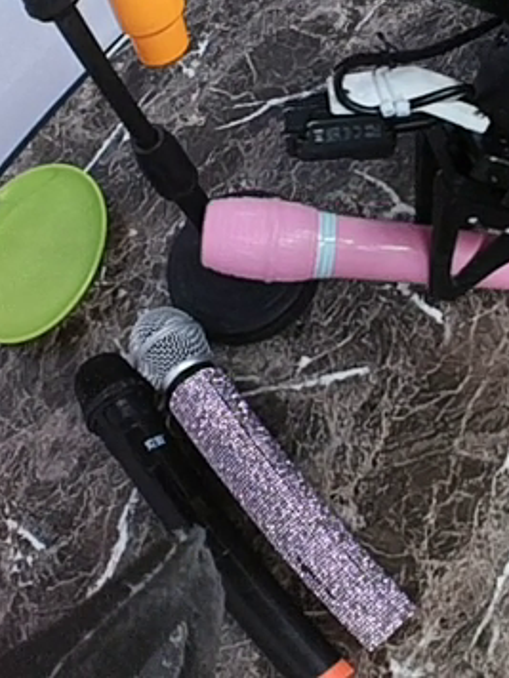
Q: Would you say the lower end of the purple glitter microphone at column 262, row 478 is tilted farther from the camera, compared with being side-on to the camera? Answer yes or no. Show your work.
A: Ends: lower column 393, row 634; upper column 146, row 311
Axis, upper to lower (right, down, forward): x=0.55, y=0.72, z=-0.42
Result: no
